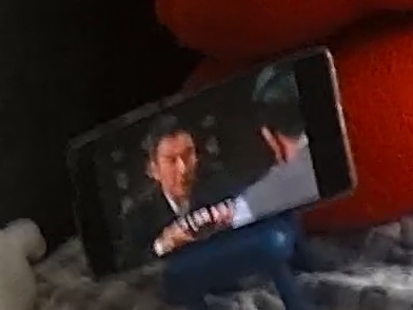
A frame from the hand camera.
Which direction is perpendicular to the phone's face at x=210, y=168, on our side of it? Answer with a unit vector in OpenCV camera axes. x=-0.39, y=-0.06, z=-0.92
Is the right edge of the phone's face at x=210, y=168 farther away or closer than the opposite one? Closer
